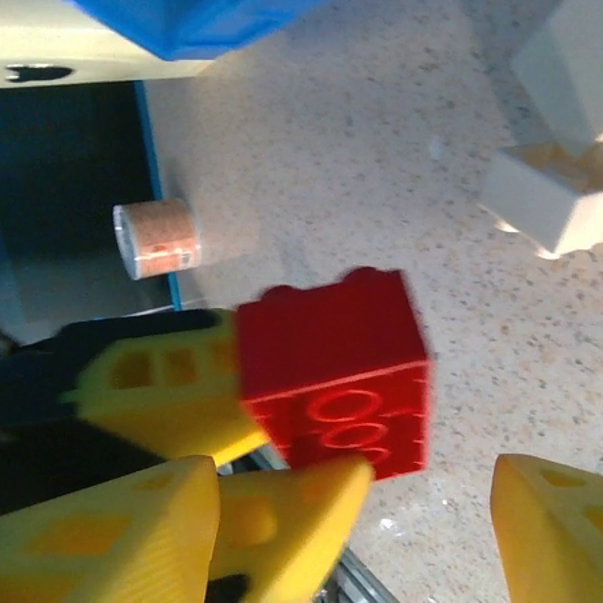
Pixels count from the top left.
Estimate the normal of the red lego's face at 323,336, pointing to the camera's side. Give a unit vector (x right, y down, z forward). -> (-0.20, -0.54, -0.82)
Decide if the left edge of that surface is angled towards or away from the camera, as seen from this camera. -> away
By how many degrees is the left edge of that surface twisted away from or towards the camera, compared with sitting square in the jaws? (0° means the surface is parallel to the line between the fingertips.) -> away by 7°
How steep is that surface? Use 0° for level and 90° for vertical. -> 66°
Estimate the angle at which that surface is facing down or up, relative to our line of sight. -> up by 29°
